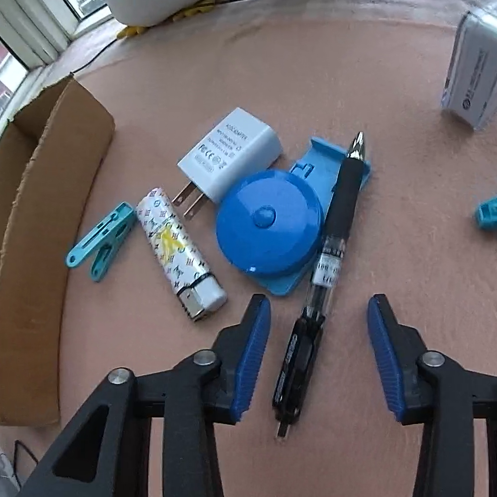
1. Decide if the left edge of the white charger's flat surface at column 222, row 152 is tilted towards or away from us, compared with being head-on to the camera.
Away
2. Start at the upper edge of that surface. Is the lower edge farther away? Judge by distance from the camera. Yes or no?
No
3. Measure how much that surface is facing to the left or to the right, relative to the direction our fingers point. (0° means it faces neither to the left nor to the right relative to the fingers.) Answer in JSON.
{"direction": "left", "degrees": 9}
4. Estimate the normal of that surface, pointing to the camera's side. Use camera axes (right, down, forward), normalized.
x=-0.35, y=-0.27, z=-0.90
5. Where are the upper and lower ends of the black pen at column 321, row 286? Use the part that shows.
column 361, row 131 and column 277, row 437
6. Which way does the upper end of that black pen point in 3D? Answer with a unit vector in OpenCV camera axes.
x=0.30, y=-0.95, z=0.10
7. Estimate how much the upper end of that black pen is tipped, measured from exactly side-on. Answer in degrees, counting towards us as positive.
-4
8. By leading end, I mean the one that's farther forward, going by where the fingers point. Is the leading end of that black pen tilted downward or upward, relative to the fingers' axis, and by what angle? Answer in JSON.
{"direction": "up", "degrees": 61}
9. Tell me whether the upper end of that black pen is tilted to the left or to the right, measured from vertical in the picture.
Right
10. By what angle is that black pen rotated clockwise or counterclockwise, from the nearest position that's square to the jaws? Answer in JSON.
{"direction": "CW", "degrees": 17}
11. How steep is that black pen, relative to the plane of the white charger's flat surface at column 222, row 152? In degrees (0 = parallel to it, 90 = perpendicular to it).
3 deg
